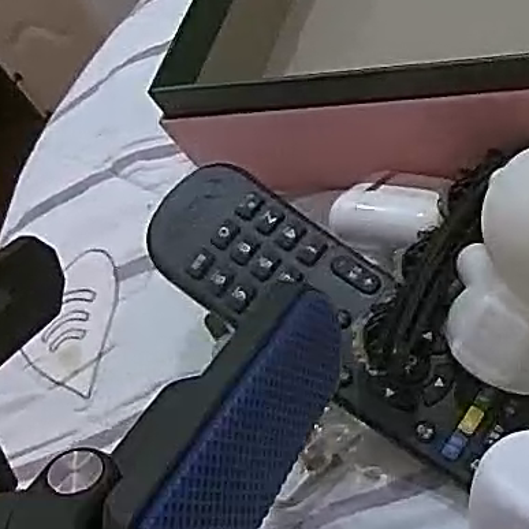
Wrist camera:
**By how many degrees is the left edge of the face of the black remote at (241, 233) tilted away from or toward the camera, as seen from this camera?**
15° away

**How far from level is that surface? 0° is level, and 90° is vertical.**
19°

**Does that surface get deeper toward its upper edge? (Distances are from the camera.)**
yes

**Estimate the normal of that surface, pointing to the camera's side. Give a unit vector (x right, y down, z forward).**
(-0.21, -0.42, -0.88)

